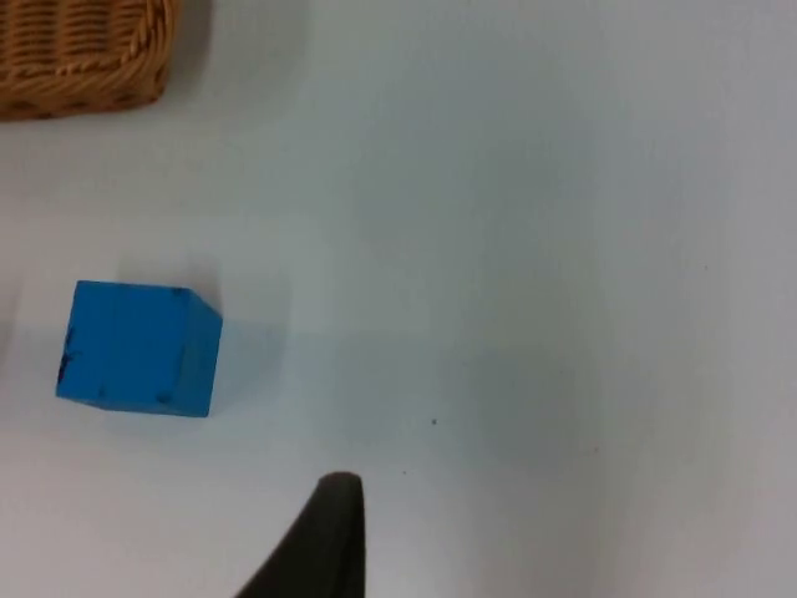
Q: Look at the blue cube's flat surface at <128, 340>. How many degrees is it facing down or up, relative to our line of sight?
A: Up by 14°
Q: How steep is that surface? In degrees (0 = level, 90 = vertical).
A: 1°
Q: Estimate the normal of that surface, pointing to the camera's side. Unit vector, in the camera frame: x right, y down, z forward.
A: x=-0.06, y=-0.28, z=-0.96
